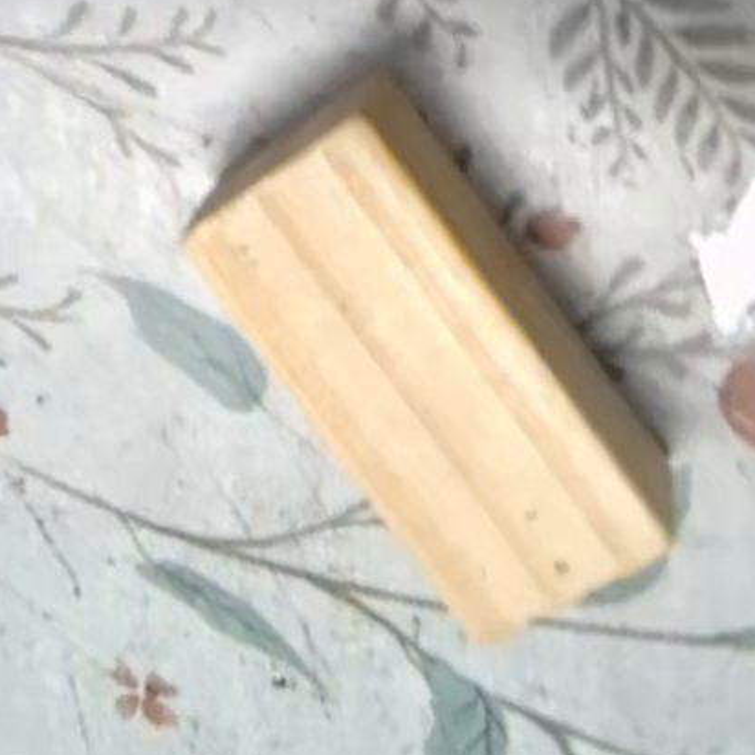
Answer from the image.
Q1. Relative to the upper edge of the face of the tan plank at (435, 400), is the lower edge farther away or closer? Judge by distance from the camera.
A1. Farther away

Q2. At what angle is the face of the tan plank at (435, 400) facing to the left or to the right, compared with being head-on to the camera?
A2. To the left by 10 deg

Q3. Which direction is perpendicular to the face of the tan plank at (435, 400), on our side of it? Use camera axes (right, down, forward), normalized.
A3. [-0.19, 0.54, -0.82]

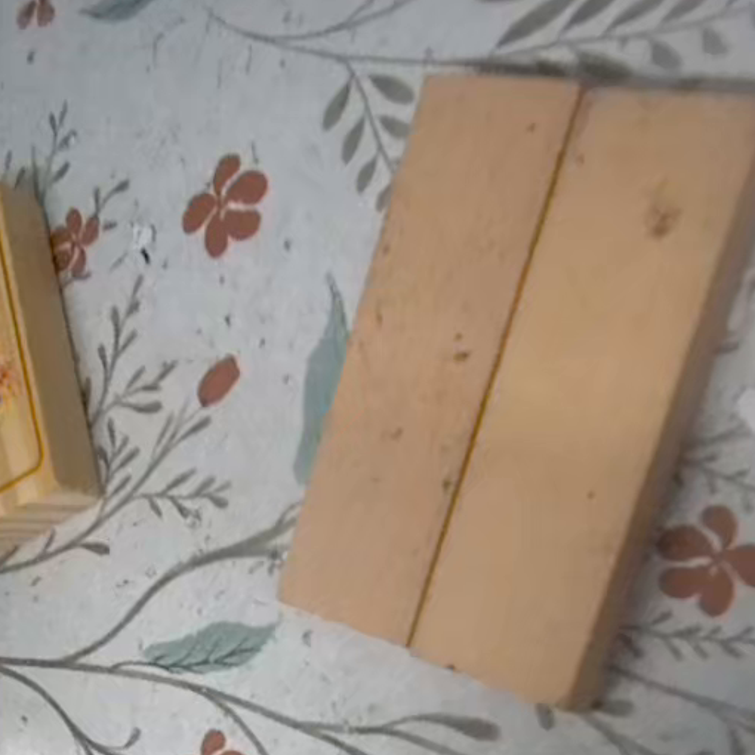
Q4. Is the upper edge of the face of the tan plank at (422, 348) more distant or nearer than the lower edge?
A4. More distant

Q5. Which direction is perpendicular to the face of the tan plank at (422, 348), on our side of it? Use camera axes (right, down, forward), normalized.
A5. [-0.42, -0.30, -0.86]

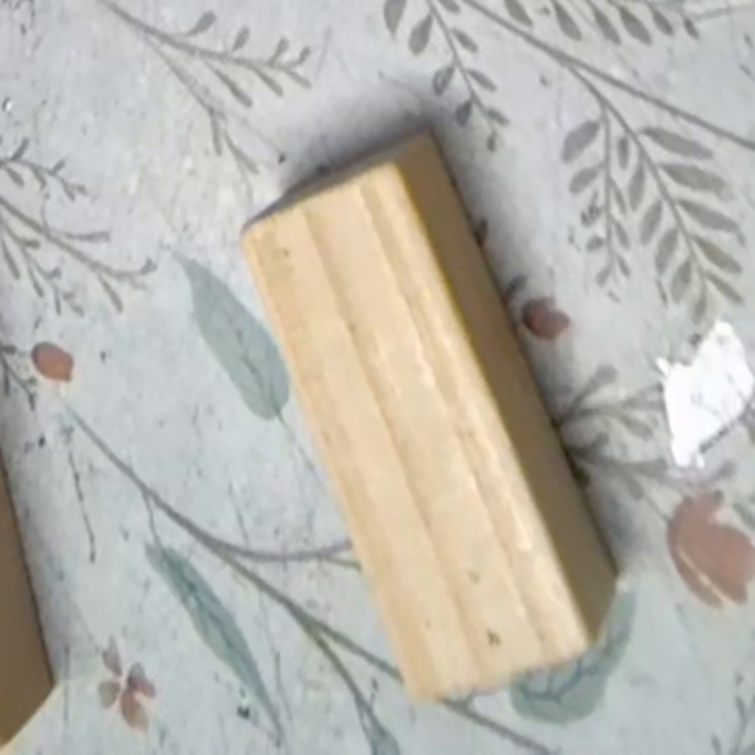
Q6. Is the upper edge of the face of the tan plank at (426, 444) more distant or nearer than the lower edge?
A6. Nearer

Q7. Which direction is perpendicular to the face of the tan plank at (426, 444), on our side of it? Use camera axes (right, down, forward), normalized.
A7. [-0.39, 0.39, -0.83]

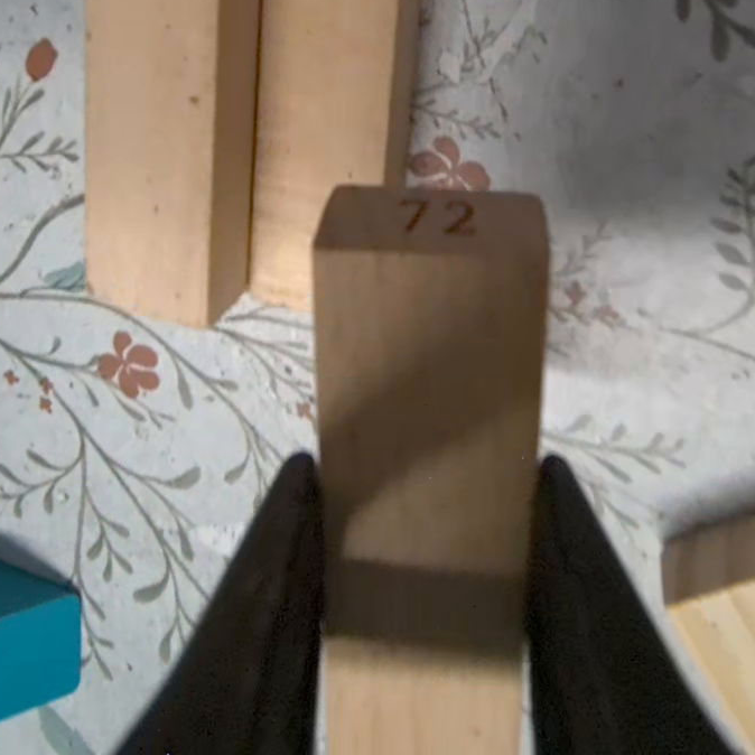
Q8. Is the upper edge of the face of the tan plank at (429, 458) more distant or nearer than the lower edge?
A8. Nearer

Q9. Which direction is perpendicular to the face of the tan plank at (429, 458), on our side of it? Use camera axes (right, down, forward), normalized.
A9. [-0.14, 0.58, -0.81]

